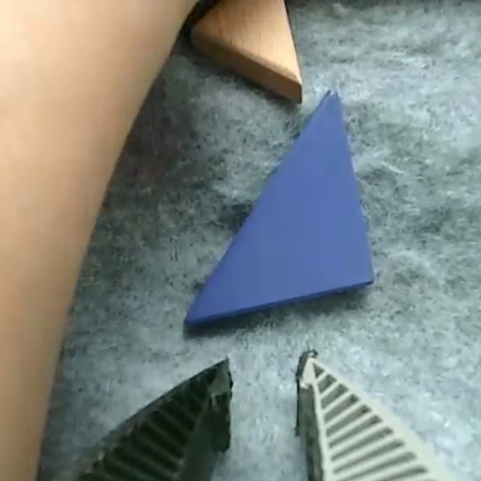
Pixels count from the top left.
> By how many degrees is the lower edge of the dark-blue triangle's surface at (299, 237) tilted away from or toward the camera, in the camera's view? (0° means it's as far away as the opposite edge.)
toward by 16°
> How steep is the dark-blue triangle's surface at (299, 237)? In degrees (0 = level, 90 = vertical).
2°
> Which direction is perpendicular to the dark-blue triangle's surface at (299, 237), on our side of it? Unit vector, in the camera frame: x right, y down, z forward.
(-0.08, -0.28, -0.96)
